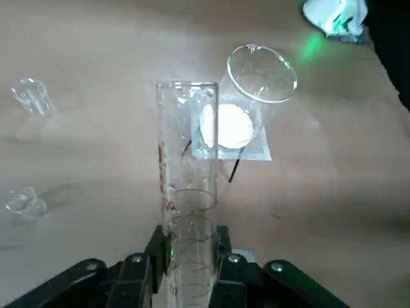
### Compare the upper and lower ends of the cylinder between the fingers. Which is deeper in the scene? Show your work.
Ends: upper 188,82; lower 191,307
Axis, lower to upper (right, down, forward): x=0.00, y=-0.98, z=-0.21
Result: lower

